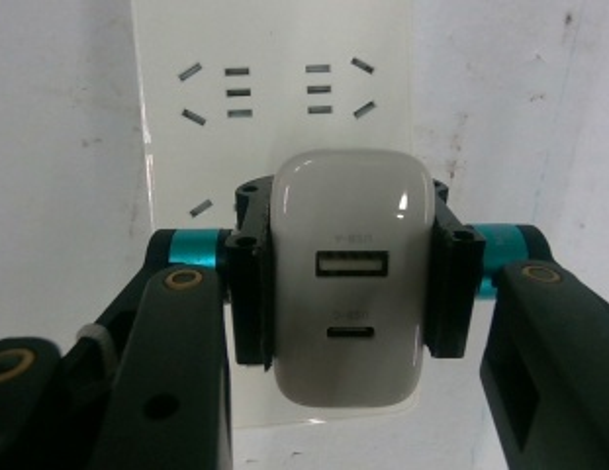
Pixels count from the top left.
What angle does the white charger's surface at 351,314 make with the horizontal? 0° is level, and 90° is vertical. 9°
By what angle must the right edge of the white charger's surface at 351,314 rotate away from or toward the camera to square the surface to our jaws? Turn it 1° away from the camera
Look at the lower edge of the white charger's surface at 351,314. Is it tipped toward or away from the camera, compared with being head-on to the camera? Away
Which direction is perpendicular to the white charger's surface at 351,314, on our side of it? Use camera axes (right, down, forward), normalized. x=0.00, y=0.23, z=-0.97
